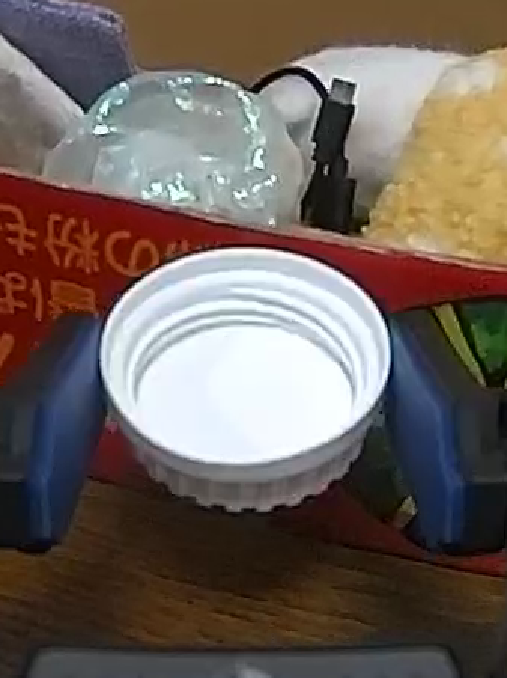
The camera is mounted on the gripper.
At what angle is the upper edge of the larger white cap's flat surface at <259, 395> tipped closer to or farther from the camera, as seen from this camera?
38 deg farther
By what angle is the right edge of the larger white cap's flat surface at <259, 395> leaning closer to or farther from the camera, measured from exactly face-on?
3 deg closer
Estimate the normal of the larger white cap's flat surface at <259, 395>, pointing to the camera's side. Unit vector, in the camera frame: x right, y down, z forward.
x=-0.05, y=-0.66, z=-0.75
